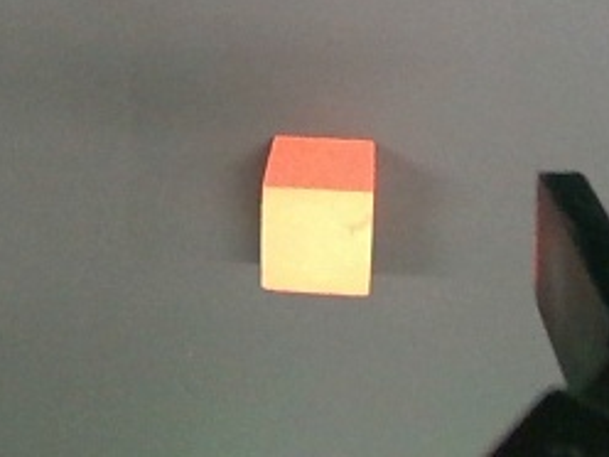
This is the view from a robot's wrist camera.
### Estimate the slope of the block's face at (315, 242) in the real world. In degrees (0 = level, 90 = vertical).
2 degrees

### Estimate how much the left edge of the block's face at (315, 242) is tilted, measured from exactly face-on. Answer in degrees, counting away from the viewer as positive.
4

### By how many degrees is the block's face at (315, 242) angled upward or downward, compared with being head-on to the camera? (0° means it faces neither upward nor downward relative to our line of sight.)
33 degrees down

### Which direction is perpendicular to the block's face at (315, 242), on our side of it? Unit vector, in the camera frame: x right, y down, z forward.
x=-0.07, y=0.53, z=-0.84

